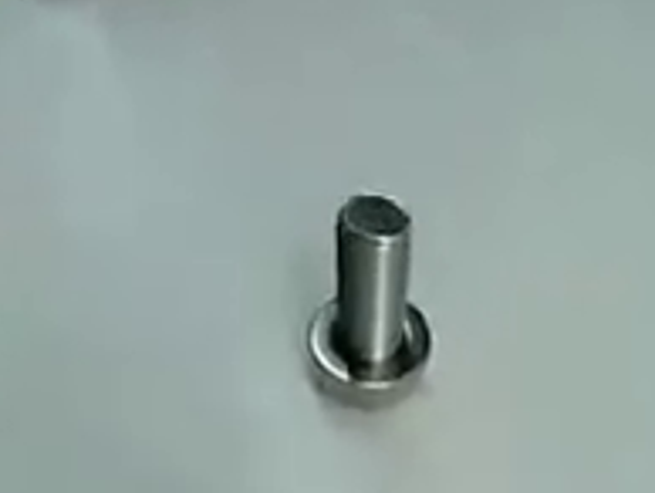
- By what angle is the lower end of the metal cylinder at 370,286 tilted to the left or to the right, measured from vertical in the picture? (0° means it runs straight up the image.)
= 2 degrees left
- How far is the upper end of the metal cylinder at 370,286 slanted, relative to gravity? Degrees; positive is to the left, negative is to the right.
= 0
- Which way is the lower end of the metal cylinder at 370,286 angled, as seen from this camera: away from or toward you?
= Away
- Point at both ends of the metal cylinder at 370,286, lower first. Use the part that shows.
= 366,376 and 373,197
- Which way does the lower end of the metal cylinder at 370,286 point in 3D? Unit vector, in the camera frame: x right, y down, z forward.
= [0.02, 0.73, 0.68]
